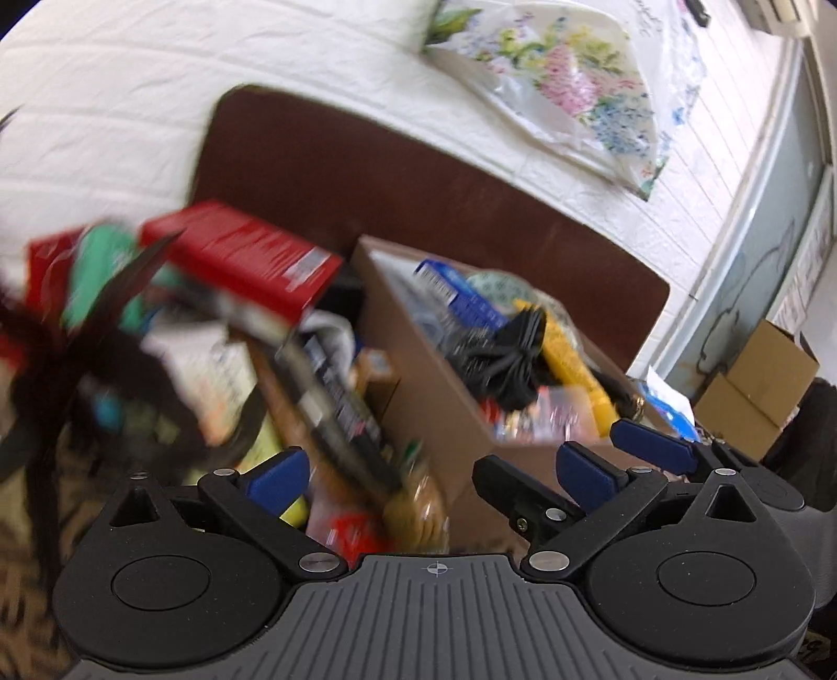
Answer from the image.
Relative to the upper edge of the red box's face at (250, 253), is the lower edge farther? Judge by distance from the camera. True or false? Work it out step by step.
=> Normal (right, down, forward): x=0.46, y=-0.78, z=-0.42
Result: false
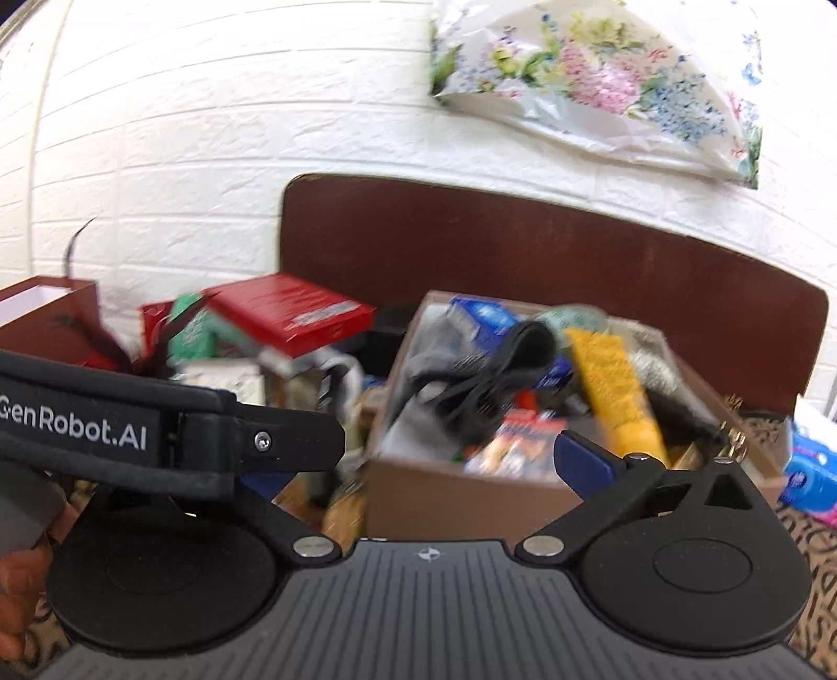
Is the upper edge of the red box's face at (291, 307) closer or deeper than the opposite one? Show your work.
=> Normal (right, down, forward): x=0.17, y=-0.89, z=-0.42
Result: deeper
